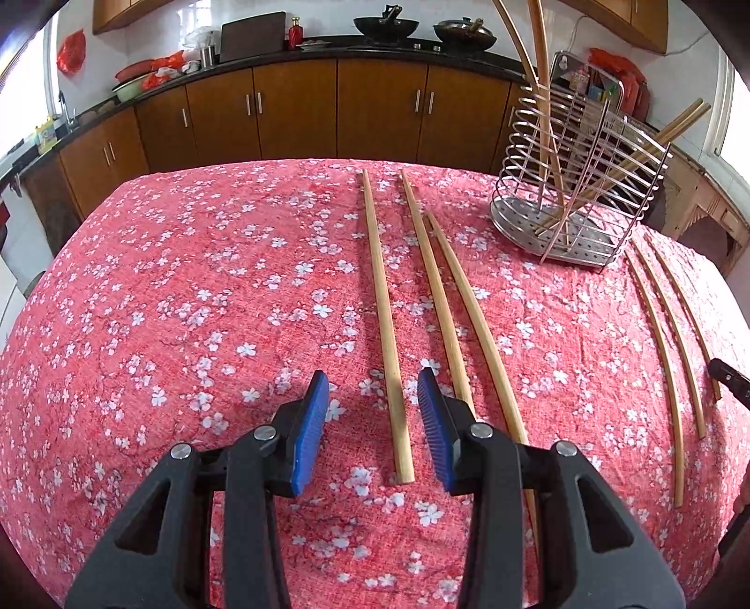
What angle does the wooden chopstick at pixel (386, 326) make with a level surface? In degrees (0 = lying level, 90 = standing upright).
0 degrees
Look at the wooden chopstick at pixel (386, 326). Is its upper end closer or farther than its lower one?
farther
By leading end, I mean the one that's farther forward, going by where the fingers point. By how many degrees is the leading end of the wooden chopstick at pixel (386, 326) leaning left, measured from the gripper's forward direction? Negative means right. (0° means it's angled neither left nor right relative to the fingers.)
6
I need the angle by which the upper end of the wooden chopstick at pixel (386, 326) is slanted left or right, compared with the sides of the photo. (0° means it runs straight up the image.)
8 degrees left
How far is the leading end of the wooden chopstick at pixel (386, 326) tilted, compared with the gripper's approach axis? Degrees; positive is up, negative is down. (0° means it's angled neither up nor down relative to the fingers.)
36
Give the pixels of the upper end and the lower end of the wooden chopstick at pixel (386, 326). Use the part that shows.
(364, 169) and (406, 483)
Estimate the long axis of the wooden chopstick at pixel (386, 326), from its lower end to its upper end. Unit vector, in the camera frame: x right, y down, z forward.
x=-0.09, y=-0.78, z=0.62
